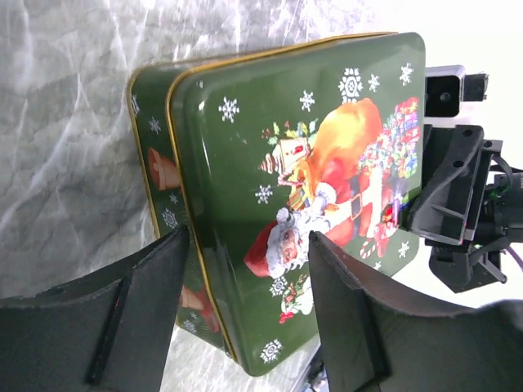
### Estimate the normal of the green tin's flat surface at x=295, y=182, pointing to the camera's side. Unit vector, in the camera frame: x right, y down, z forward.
[0.63, 0.20, -0.75]

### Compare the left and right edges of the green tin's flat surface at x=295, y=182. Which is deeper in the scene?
The right edge

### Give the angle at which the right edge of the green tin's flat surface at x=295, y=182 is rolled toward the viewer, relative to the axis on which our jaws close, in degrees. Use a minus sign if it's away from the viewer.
-39

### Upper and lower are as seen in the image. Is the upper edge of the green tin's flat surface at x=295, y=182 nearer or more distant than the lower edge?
Nearer

